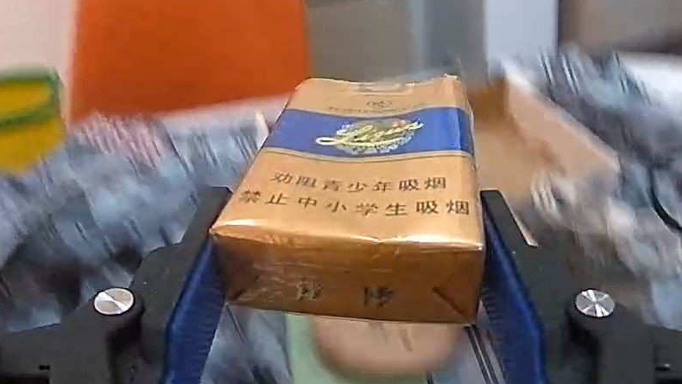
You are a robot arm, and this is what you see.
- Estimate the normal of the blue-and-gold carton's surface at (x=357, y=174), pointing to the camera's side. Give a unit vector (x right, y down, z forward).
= (-0.05, -0.82, -0.57)
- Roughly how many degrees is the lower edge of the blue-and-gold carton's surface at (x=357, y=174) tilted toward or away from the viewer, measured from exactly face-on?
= 57° toward the viewer
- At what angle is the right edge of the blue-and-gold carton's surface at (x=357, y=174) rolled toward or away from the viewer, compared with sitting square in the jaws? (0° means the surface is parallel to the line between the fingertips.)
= 3° toward the viewer
